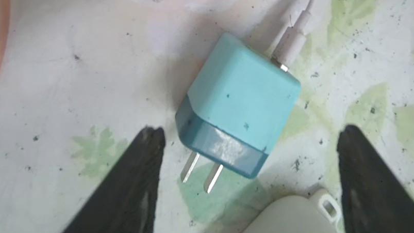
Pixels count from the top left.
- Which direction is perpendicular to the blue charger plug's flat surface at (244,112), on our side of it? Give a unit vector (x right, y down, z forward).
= [0.20, 0.43, -0.88]
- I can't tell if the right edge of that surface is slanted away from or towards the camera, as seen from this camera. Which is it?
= Away.
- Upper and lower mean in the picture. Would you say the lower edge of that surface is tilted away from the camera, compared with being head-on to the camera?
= Yep.
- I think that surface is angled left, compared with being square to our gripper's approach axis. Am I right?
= Nope.
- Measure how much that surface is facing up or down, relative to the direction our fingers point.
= Up by 24 degrees.
